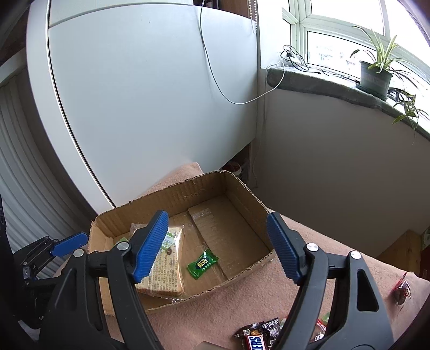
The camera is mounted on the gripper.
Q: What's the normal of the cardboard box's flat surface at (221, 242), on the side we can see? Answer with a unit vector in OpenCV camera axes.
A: x=-0.07, y=-0.74, z=-0.67
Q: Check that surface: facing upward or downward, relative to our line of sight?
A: Up.
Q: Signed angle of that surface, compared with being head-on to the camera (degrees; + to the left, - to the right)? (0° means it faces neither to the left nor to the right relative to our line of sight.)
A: 2
